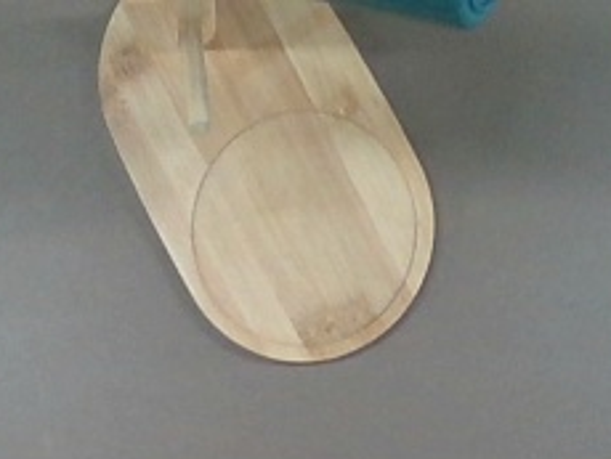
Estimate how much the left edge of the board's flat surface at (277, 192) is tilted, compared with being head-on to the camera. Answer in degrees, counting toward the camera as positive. 1
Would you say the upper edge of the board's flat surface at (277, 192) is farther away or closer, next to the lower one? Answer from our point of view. Farther away.
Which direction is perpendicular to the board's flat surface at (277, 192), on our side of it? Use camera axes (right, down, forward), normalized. x=0.05, y=-0.18, z=-0.98
